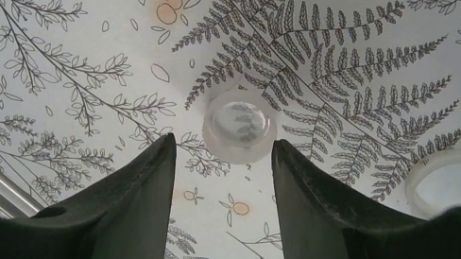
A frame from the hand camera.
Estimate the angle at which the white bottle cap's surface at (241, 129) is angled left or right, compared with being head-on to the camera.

3° left

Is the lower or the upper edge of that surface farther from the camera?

the lower edge

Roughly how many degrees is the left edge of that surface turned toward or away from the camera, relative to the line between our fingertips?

5° away from the camera

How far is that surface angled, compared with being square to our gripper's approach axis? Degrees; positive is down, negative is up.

-25

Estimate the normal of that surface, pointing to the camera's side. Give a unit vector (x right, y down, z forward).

(-0.08, 0.50, -0.86)

